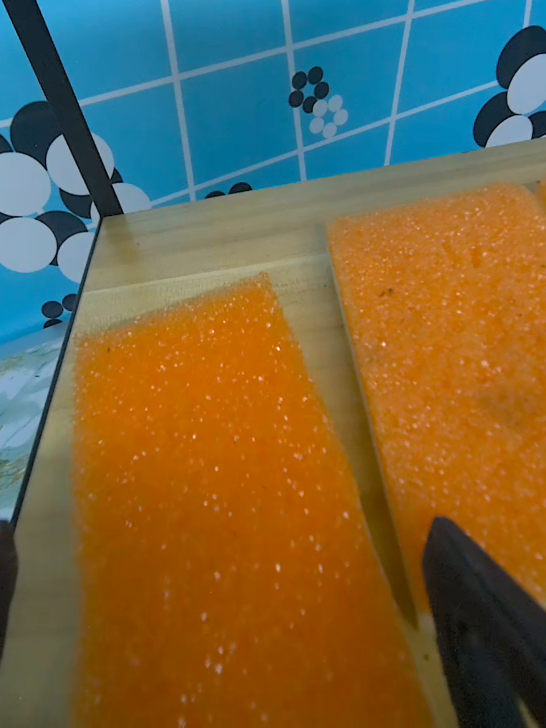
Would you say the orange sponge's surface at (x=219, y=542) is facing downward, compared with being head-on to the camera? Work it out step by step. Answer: Normal (right, down, forward): x=-0.13, y=-0.59, z=-0.80
Result: No.
